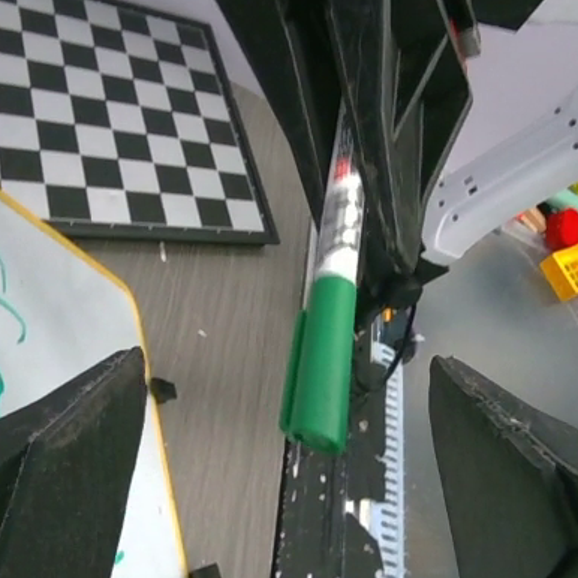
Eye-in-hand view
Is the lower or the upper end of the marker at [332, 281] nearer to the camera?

lower

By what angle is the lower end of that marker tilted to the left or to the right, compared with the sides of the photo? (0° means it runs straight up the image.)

left by 8°

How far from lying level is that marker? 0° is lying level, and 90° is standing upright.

0°

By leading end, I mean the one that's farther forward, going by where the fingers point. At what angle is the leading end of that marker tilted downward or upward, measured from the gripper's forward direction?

up by 1°

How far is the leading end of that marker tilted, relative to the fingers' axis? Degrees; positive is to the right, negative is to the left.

8

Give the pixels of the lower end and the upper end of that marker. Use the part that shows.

[309, 449] and [354, 112]

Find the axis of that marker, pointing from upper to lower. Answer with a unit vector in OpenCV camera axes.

[-0.14, 0.78, -0.61]

